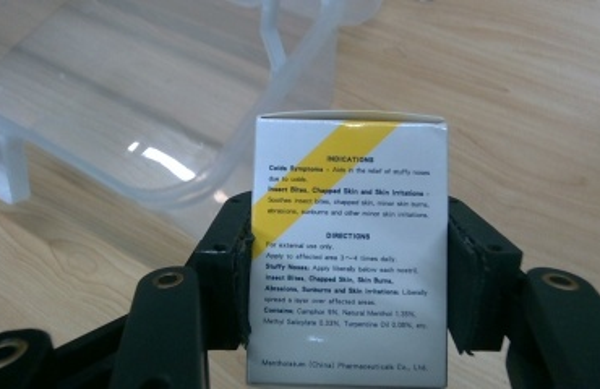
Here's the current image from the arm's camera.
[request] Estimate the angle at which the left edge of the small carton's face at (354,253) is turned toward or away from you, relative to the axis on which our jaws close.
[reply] away from me by 2°
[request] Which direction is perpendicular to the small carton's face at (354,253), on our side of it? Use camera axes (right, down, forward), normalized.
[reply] [-0.06, -0.10, -0.99]
